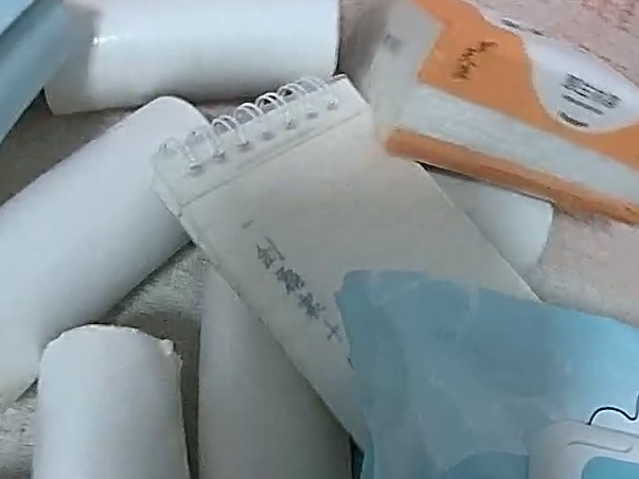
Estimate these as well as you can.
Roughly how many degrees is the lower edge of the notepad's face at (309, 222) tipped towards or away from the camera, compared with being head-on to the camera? 31° towards
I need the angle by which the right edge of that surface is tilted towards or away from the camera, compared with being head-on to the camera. 17° away
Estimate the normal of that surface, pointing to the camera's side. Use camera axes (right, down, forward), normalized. (0.26, -0.47, -0.84)
